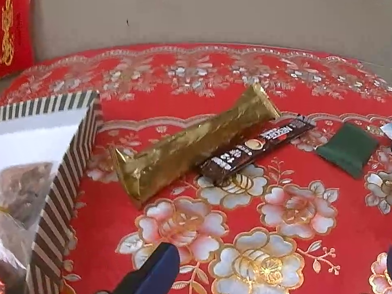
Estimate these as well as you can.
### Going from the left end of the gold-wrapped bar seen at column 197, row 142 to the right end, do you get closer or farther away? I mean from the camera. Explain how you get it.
Ends: right column 273, row 99; left column 124, row 190
Axis, left to right (right, down, forward): x=0.74, y=-0.45, z=0.50
Result: Farther away.

